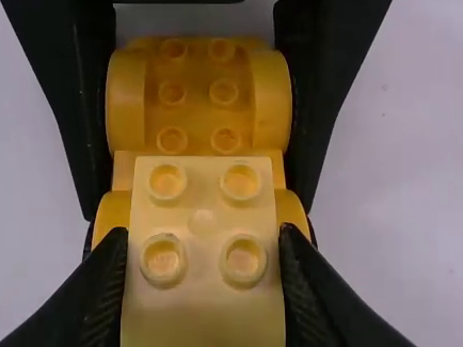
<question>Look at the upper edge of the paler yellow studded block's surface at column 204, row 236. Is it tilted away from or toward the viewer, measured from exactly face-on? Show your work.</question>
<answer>Normal (right, down, forward): x=0.07, y=-0.35, z=-0.93
Result: Away</answer>
